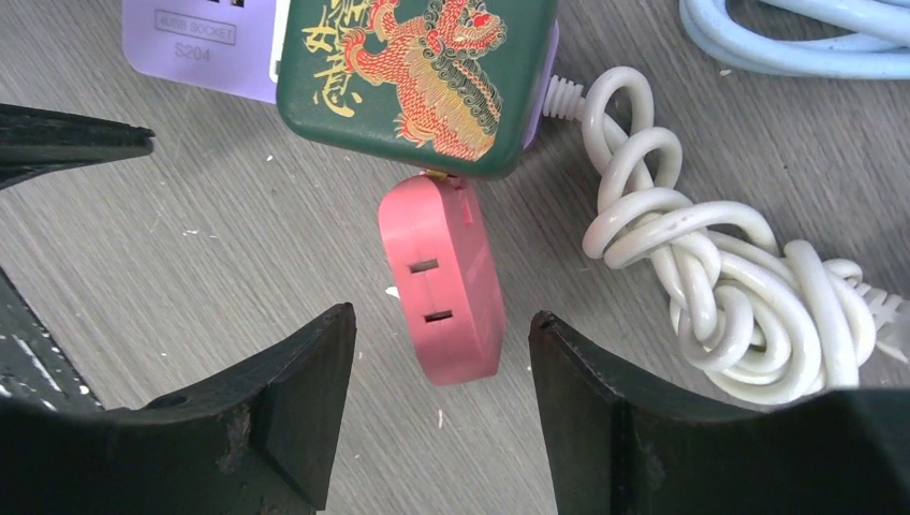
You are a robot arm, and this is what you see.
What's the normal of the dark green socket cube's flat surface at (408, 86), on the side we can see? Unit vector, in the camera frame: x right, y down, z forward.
x=-0.16, y=0.15, z=-0.98
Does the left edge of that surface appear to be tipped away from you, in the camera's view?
yes
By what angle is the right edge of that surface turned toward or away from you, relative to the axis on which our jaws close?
10 degrees toward me
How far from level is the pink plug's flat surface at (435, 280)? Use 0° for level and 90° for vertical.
2 degrees
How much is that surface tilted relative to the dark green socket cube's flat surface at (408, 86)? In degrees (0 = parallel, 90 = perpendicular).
4 degrees
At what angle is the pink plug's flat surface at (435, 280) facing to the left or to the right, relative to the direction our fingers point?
11 degrees to the left
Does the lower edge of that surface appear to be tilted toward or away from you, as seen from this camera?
away from me
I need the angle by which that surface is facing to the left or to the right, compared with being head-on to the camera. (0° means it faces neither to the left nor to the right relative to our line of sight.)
11 degrees to the left
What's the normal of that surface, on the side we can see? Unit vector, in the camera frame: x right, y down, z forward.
x=-0.14, y=0.21, z=-0.97
